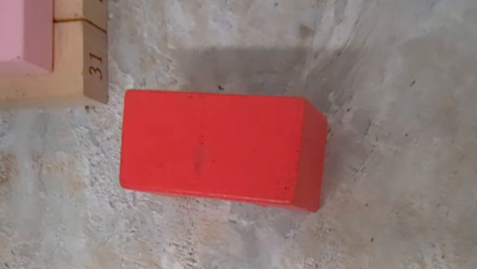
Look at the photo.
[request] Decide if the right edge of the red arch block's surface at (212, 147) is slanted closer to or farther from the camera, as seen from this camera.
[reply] closer to the camera
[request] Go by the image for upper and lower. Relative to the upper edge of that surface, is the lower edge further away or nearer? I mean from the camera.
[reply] nearer
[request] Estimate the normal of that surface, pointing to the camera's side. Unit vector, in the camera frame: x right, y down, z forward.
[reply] x=-0.39, y=-0.17, z=-0.91
